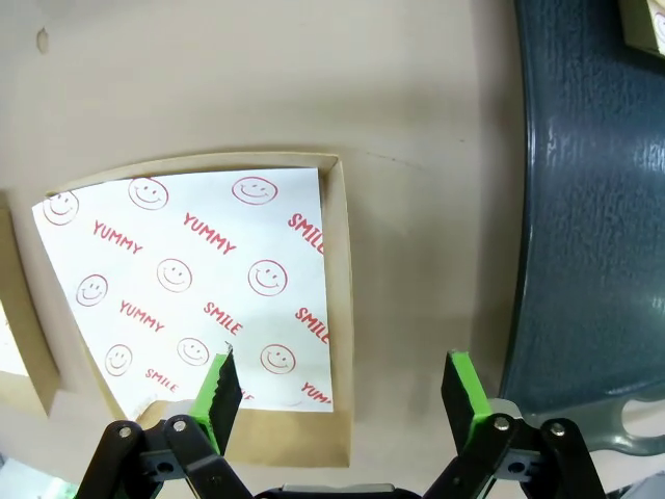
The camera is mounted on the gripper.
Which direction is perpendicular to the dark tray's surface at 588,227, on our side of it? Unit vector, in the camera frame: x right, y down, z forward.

(-0.06, 0.31, -0.95)

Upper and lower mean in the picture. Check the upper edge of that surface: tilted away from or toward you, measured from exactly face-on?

toward me

